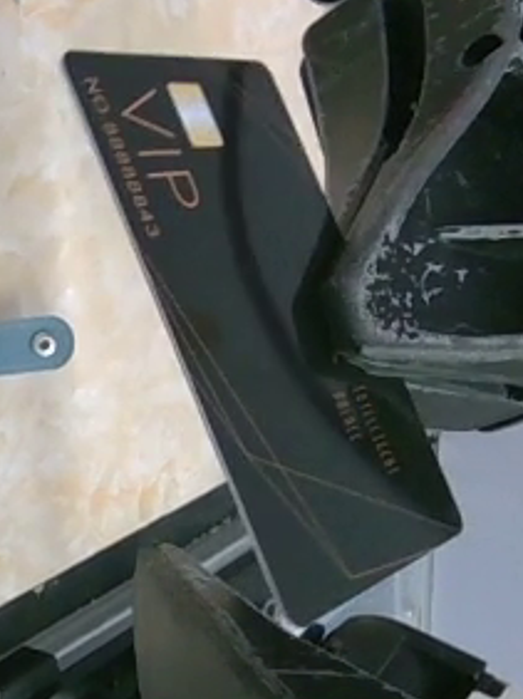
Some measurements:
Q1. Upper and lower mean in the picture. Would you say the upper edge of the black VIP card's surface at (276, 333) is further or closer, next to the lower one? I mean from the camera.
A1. Further.

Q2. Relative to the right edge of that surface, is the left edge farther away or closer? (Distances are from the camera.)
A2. Closer.

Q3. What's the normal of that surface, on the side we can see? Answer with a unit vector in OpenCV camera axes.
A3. x=0.72, y=-0.37, z=-0.58

